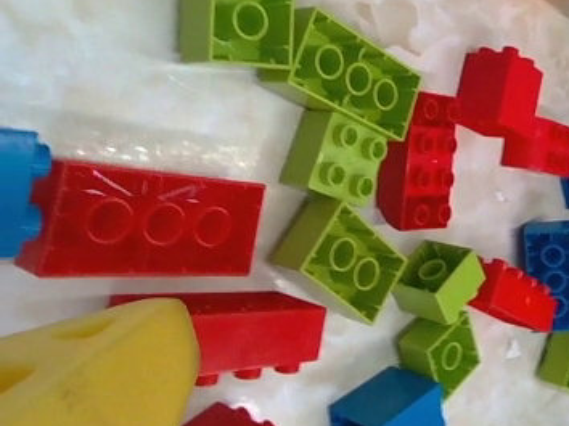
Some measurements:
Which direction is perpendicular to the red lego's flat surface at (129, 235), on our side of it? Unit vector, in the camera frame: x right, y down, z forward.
x=0.56, y=0.22, z=-0.80
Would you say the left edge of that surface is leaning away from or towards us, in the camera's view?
Towards
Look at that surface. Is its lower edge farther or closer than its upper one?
Farther
